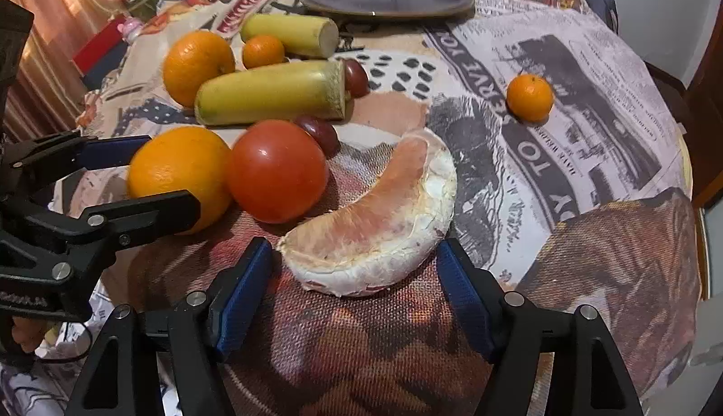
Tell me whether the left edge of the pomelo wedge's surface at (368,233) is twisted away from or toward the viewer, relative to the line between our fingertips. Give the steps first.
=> Normal (right, down, forward): [-0.16, -0.64, -0.75]
Line between the fingertips: [1.00, 0.00, 0.03]
Result: Away.
